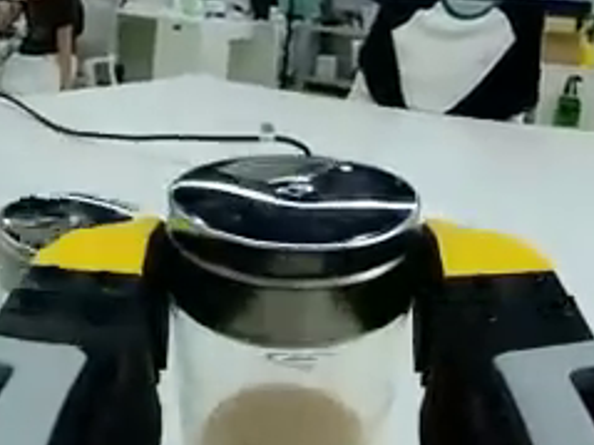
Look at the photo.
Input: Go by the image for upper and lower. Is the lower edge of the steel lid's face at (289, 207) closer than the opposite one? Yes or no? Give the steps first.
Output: Normal (right, down, forward): x=0.04, y=-0.85, z=-0.52
Result: Yes
